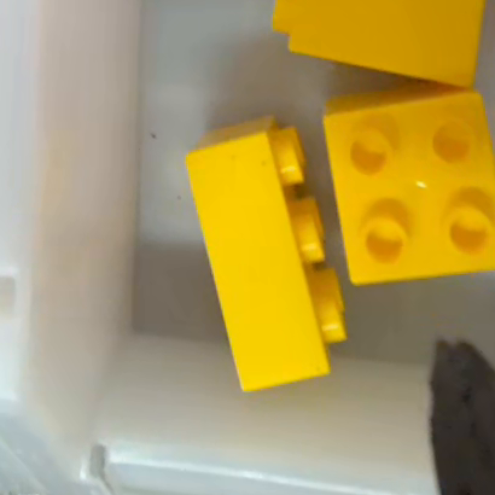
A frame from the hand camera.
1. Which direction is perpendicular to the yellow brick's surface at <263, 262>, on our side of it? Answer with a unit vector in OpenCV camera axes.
(-0.13, 0.24, -0.96)
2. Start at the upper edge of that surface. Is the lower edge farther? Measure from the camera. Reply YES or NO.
YES
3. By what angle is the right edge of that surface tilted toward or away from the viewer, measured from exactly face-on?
Toward the viewer by 7 degrees.
